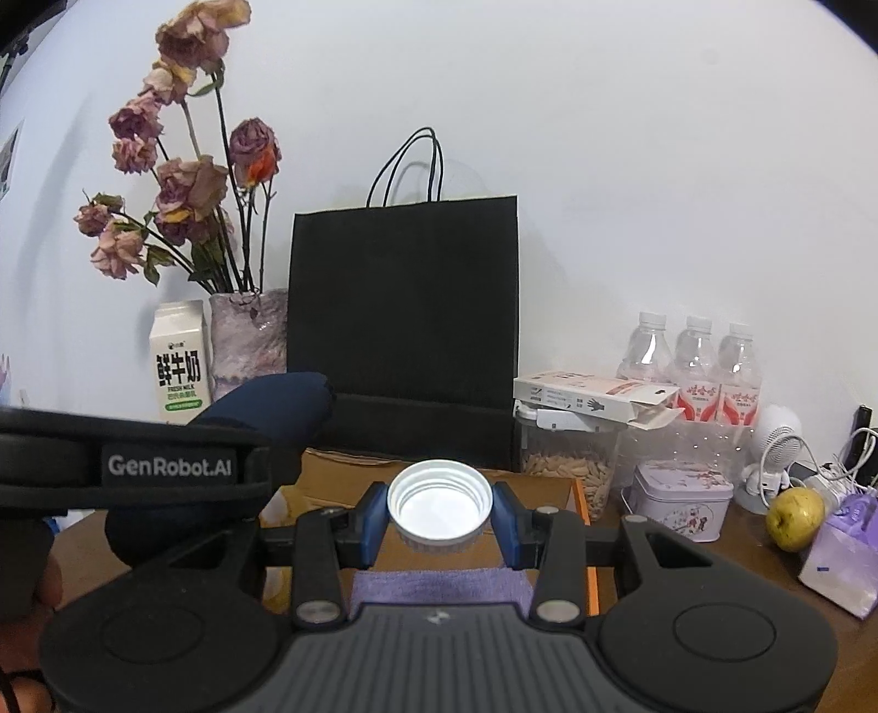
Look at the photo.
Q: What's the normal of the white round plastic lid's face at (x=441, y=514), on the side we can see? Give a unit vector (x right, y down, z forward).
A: (-0.02, -0.84, -0.54)
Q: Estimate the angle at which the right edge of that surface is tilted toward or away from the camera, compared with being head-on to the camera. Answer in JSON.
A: {"direction": "toward", "degrees": 1}
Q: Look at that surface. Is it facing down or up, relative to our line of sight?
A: up
